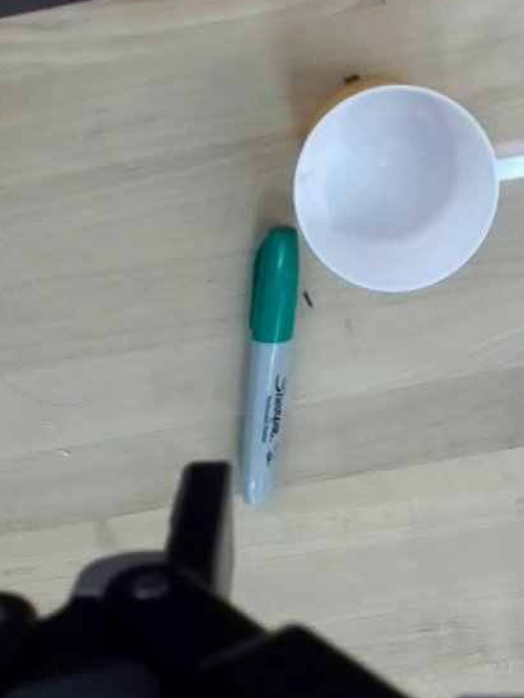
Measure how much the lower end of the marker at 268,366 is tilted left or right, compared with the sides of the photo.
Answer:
Left by 6°
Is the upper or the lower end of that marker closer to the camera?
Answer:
The upper end
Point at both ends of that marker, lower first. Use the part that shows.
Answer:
254,504 and 282,227
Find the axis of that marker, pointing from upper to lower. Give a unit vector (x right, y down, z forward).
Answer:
[-0.09, 0.94, 0.32]
